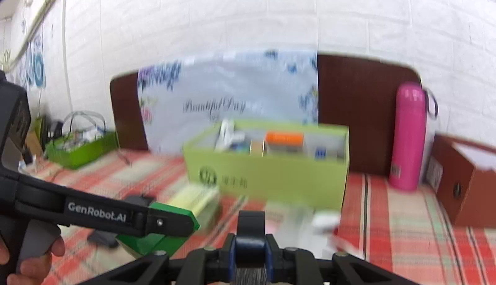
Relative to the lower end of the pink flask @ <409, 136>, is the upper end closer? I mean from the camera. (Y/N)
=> Y
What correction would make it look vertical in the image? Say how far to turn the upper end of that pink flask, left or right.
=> turn it left by 4°
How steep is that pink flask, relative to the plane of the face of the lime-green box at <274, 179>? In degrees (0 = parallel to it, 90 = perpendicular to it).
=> 10°
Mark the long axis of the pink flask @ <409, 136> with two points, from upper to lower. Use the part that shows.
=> <410, 82> and <402, 189>
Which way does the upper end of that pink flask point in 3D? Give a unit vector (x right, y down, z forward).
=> x=-0.08, y=-0.98, z=-0.20
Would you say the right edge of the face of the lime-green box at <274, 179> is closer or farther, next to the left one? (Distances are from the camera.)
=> closer
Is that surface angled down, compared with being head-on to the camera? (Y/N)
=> Y
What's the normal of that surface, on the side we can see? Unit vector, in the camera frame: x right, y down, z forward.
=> x=-0.38, y=0.38, z=-0.84
